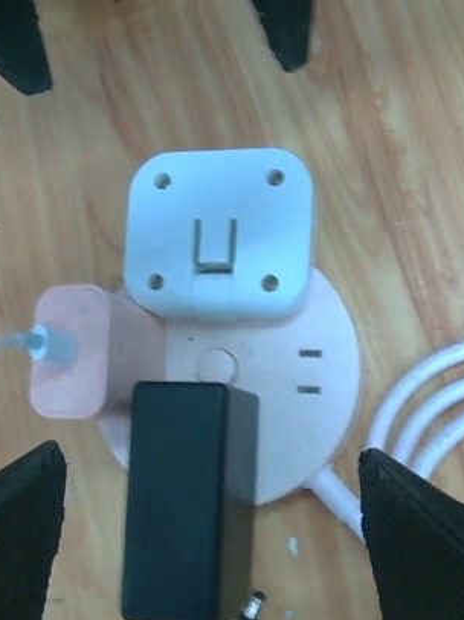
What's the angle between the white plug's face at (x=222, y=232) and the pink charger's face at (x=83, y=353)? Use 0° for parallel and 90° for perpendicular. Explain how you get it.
Normal (right, down, forward): [-0.23, -0.14, -0.96]
Other normal: [-0.25, -0.22, -0.94]
Result: 5°.

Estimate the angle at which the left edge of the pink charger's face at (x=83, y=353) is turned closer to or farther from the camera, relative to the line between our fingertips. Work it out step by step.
Normal (right, down, forward): [-0.25, -0.22, -0.94]
Line between the fingertips: [1.00, 0.02, 0.02]
Result: 16° farther from the camera.

